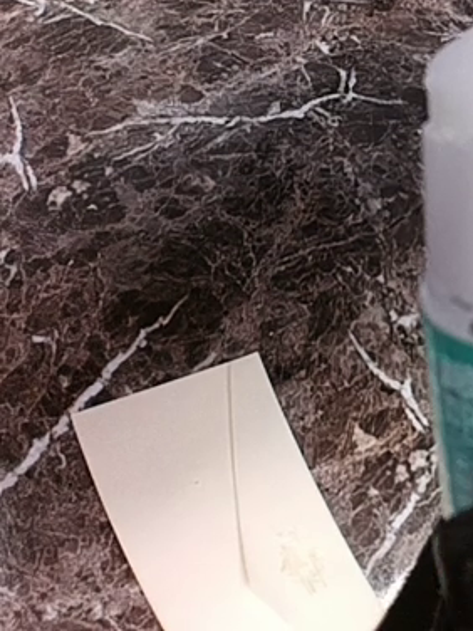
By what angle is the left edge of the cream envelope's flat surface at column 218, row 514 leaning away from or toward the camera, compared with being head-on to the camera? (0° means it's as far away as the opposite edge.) 3 degrees toward the camera
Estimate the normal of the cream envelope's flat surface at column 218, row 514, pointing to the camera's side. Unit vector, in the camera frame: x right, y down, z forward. (0.11, -0.32, -0.94)
